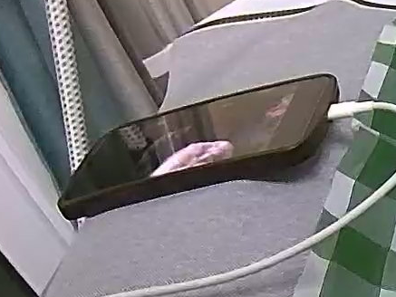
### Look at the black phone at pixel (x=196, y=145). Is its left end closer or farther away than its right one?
farther away

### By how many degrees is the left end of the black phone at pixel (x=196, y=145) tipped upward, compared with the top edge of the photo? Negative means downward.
-16

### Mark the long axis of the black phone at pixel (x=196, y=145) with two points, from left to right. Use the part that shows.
(x=55, y=193) and (x=341, y=109)

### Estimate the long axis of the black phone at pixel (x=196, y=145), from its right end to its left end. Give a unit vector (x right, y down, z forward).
[-0.88, 0.21, 0.42]

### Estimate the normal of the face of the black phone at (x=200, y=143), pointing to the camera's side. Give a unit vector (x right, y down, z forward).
[-0.40, -0.80, -0.44]

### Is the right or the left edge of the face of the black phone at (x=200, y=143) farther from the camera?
left

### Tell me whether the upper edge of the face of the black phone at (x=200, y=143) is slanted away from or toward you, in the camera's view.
away

